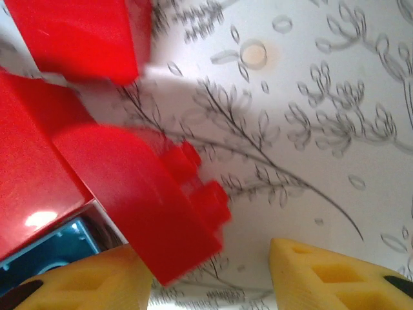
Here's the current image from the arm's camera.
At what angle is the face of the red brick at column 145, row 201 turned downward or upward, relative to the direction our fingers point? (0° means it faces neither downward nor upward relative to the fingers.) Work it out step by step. Normal (right, down, forward): x=0.05, y=0.11, z=-0.99
Fingers: x=0.00, y=-0.42, z=0.91
Result: 19 degrees upward
